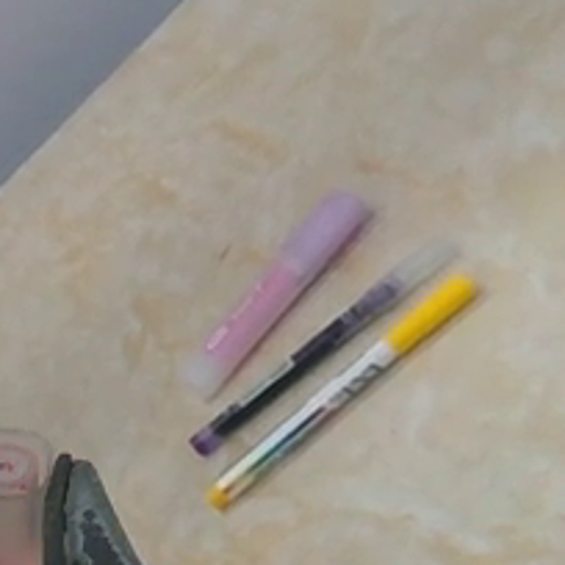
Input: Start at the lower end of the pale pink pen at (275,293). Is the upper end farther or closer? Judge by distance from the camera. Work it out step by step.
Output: Ends: upper (358,195); lower (194,389)
Axis, lower to upper (right, down, forward): (0.63, -0.76, 0.16)
Result: farther
